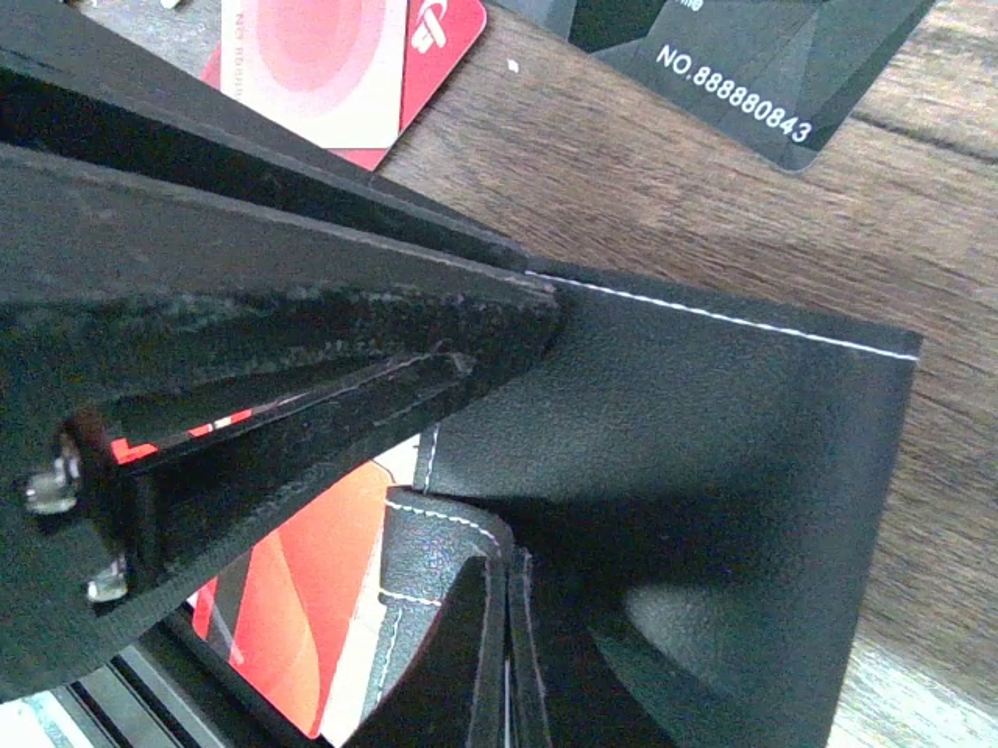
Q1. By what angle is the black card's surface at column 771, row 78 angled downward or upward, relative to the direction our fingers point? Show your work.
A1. Normal (right, down, forward): [-0.47, 0.13, -0.87]
Fingers: [0.01, -0.42, 0.91]
Result: 17 deg upward

